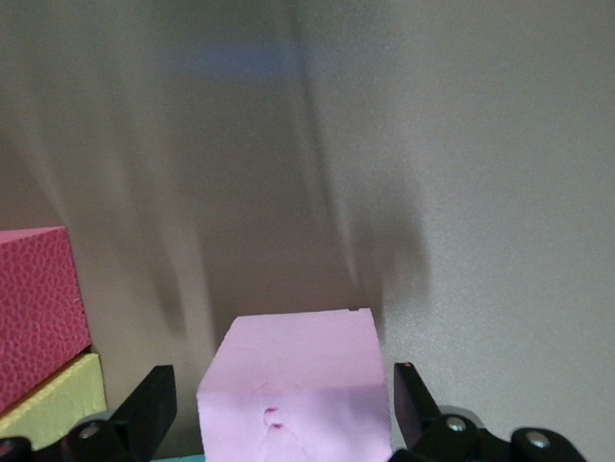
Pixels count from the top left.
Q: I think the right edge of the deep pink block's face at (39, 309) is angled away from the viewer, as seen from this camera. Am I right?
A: Yep
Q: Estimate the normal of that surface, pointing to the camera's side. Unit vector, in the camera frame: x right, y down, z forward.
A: x=0.99, y=-0.12, z=-0.10
